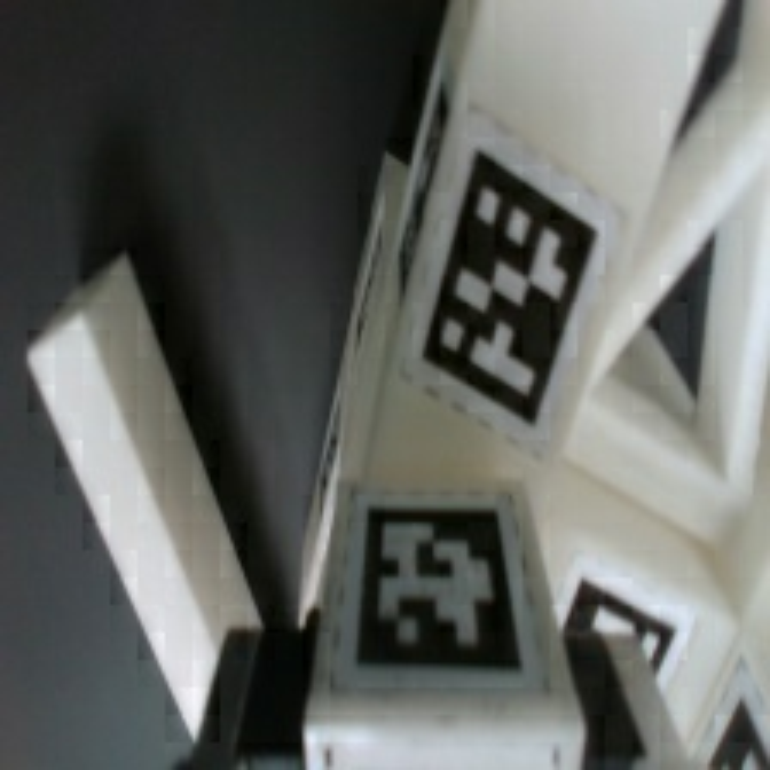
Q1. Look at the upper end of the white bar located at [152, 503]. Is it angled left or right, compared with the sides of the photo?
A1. left

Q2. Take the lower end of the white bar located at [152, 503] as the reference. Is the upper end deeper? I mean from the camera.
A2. no

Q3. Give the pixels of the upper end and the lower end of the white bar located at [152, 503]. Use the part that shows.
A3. [72, 298] and [227, 696]

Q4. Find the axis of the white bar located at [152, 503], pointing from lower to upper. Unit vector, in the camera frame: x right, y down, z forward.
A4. [-0.37, -0.83, -0.41]

